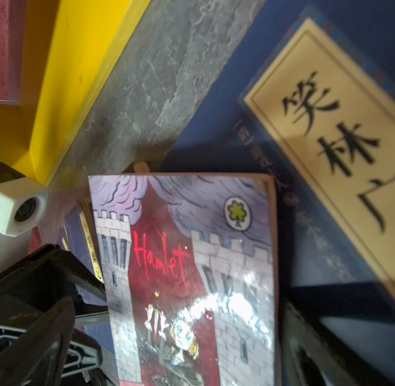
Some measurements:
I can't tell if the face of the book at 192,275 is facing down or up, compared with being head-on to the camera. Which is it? Down.
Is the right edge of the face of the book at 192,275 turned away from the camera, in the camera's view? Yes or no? No.
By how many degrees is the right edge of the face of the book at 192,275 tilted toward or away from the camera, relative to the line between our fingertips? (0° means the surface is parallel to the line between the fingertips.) Toward the camera by 41°.
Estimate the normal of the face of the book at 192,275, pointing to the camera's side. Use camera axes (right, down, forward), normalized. (-0.56, 0.19, -0.81)
